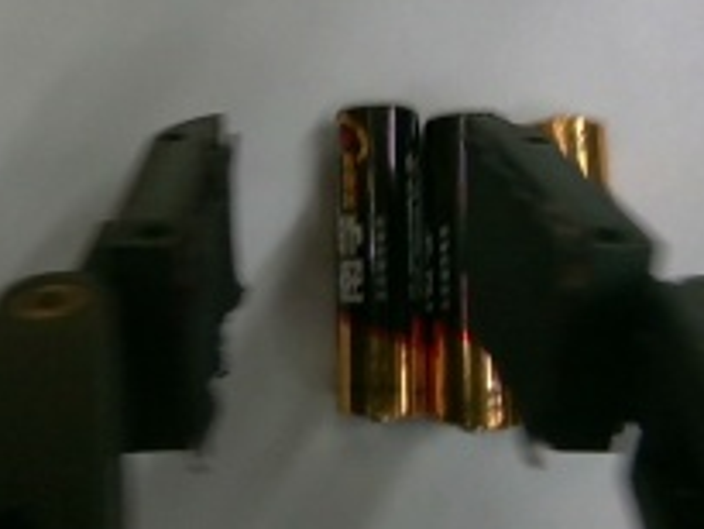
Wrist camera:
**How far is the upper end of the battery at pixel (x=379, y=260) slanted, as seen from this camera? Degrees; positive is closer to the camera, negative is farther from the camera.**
0

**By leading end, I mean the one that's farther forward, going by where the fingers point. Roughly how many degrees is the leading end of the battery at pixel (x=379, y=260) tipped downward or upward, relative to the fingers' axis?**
Up by 65 degrees

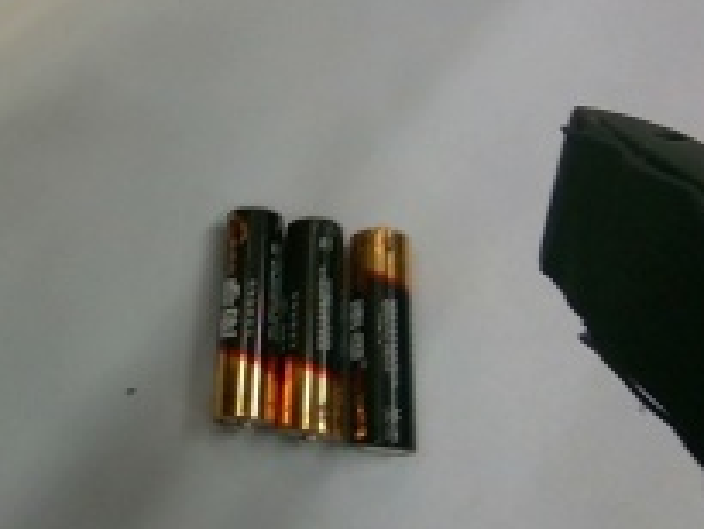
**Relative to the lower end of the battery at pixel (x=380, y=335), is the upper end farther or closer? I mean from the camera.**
Farther

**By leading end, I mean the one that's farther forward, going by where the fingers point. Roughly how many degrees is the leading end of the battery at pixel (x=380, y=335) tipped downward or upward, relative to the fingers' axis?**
Up by 47 degrees

